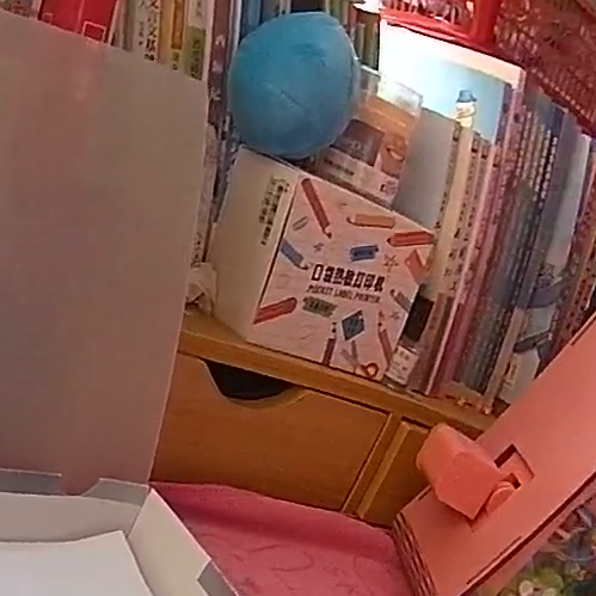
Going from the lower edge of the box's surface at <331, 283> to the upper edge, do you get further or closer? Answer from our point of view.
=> closer
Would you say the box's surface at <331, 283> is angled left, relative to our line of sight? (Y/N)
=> N
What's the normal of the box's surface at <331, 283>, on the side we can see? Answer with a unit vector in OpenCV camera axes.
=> (0.59, 0.34, -0.73)
